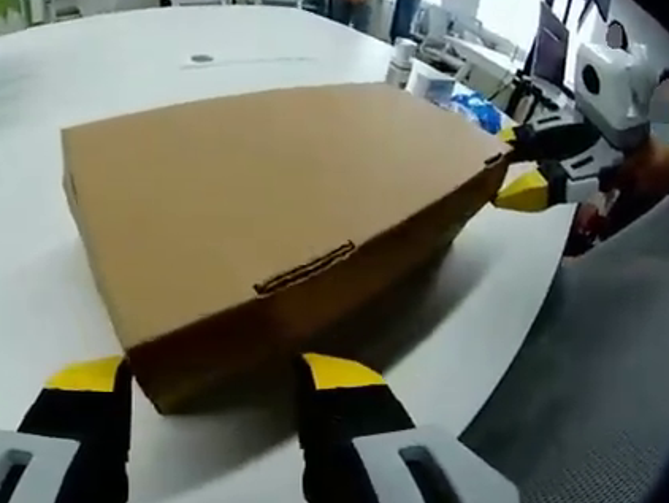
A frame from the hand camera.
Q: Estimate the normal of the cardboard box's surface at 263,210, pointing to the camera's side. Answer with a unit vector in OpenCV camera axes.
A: [0.25, -0.68, -0.69]
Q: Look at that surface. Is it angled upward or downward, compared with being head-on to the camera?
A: Up.
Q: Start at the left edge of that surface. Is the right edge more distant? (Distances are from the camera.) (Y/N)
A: Y
